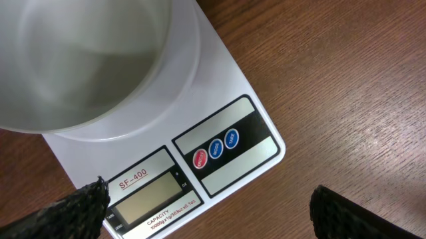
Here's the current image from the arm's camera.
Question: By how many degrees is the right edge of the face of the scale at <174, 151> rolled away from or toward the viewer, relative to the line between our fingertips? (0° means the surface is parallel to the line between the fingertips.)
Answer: 5 degrees away from the viewer

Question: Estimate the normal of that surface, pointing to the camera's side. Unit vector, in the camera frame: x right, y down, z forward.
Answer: (0.09, 0.05, -0.99)

